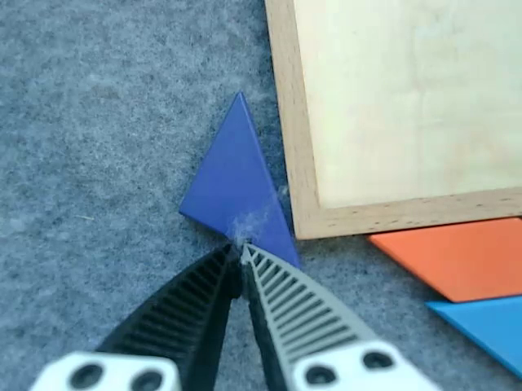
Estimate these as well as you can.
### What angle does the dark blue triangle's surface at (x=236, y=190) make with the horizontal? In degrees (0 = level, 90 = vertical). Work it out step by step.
Normal (right, down, forward): [-0.05, -0.08, -1.00]
Up: [-0.08, -0.06, -0.99]
Result: 2 degrees

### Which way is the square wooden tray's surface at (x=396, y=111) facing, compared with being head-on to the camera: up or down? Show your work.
Normal (right, down, forward): [-0.04, -0.10, -0.99]
Result: Up

